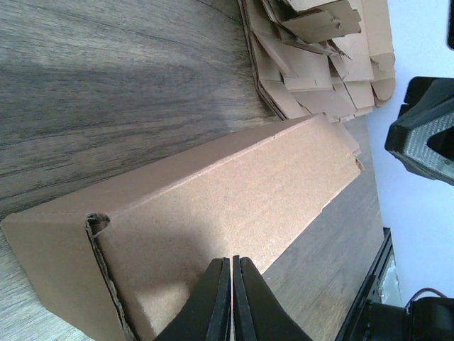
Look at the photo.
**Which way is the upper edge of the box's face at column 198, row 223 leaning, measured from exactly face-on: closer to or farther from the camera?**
Farther.

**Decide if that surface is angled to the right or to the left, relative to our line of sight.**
Right.

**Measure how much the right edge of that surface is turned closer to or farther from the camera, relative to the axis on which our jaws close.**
44° farther.

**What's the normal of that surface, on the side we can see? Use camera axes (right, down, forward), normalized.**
(0.68, -0.28, -0.68)

